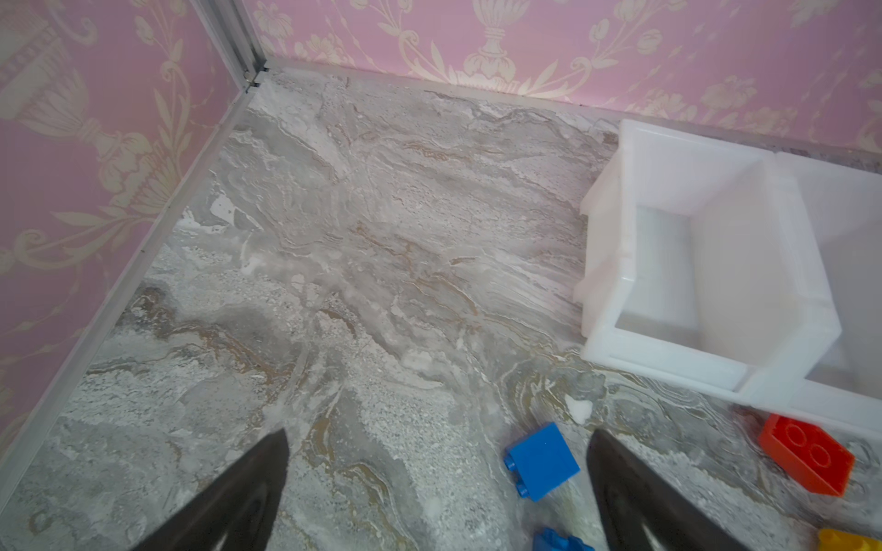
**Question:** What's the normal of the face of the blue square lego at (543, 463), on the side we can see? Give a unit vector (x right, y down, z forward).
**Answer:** [0.04, -0.41, -0.91]

